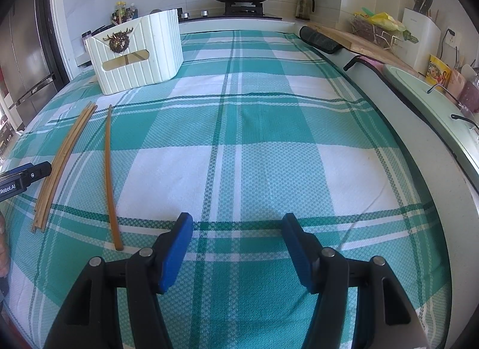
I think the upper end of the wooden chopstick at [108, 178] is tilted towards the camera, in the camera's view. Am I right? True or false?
False

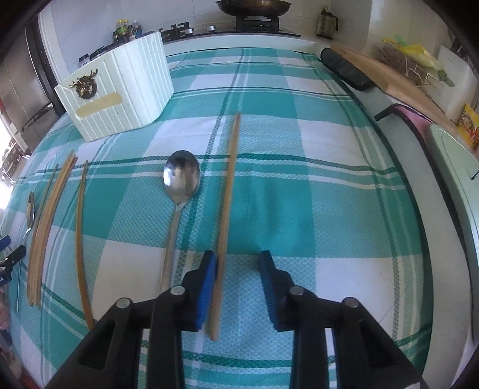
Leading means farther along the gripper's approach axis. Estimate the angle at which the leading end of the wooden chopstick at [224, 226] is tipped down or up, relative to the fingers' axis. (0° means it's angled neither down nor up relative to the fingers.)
Up by 46 deg

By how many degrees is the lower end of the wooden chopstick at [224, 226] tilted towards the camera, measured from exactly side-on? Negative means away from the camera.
35

